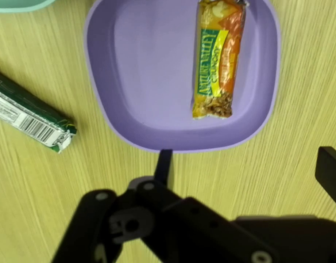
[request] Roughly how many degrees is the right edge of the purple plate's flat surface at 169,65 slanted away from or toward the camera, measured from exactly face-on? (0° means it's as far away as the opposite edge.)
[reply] 6° toward
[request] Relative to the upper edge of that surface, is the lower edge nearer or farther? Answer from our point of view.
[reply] farther
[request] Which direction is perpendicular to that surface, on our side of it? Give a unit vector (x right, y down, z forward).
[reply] (-0.09, 0.55, -0.83)
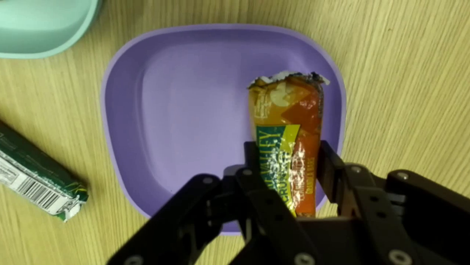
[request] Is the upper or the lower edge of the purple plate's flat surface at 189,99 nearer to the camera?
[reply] upper
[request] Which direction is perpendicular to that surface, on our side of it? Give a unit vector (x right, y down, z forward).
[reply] (-0.04, 0.43, -0.90)
